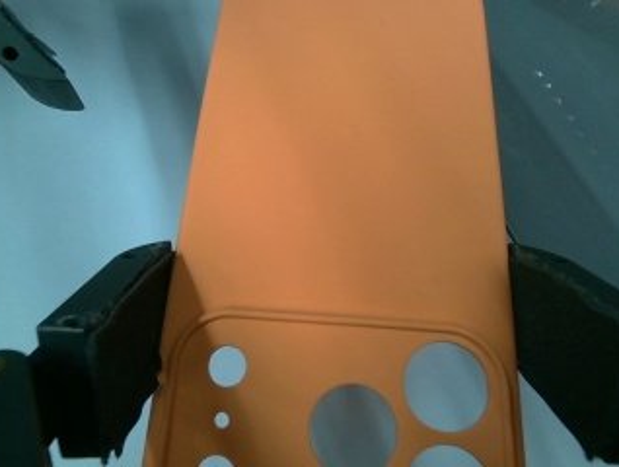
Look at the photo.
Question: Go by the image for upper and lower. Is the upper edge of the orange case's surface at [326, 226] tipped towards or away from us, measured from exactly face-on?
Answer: Away from us.

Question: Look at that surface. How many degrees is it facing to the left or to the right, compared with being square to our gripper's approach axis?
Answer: To the left by 2°.

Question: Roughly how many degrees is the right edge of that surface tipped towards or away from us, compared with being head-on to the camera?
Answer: Away from us by 3°.

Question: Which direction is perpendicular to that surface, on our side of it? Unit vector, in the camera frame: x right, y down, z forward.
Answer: x=0.02, y=-0.35, z=-0.94

